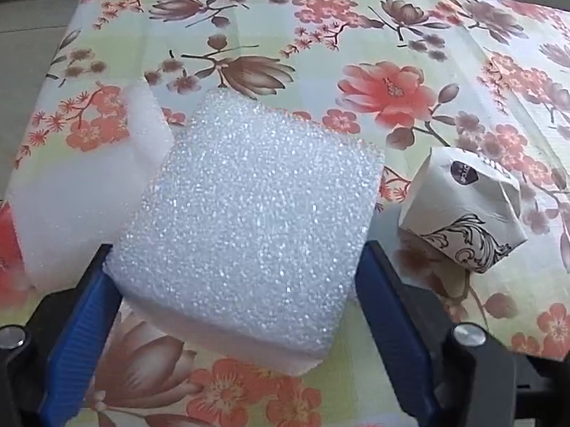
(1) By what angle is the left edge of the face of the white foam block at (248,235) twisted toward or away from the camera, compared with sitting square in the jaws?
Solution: 4° toward
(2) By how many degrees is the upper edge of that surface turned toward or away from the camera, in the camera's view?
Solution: 22° away
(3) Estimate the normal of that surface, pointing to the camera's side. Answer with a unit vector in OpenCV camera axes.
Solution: x=0.18, y=-0.42, z=-0.89
